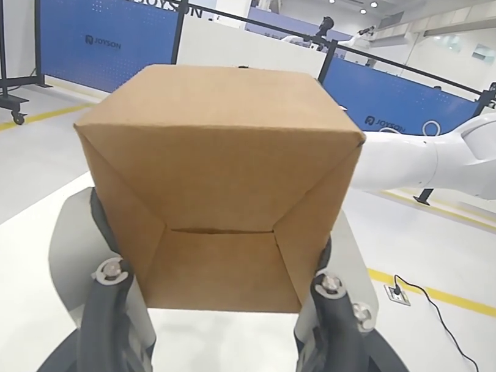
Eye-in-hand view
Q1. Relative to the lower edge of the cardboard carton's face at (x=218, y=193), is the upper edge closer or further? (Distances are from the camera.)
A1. Closer.

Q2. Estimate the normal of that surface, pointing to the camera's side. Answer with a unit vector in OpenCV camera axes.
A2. [0.03, 0.55, -0.84]

